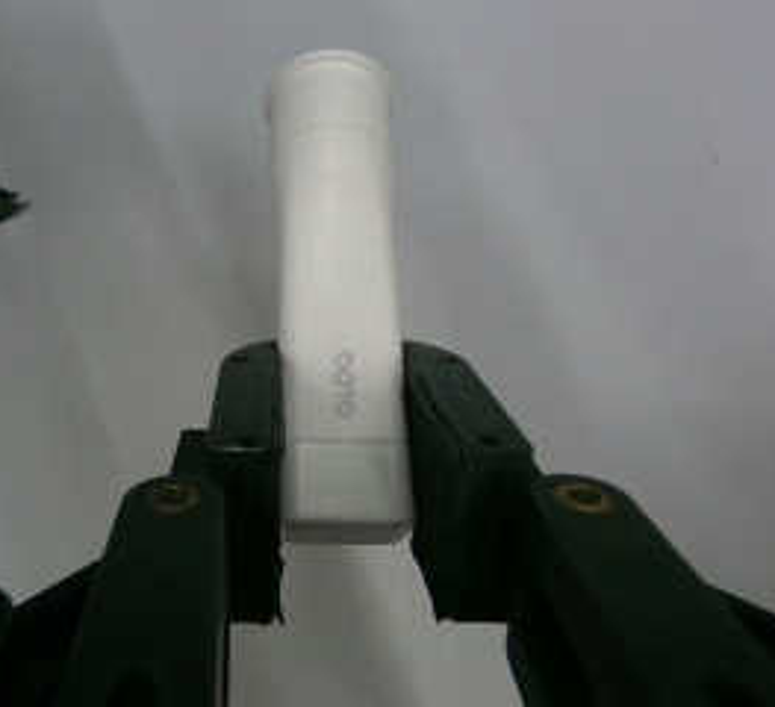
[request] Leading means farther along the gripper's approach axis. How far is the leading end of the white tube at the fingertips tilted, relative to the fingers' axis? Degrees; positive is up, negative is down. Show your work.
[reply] Ends: upper (328,50); lower (352,543)
Axis, lower to upper (right, down, forward): x=-0.07, y=-0.93, z=0.35
Fingers: x=-0.16, y=-0.31, z=0.94
Result: 51
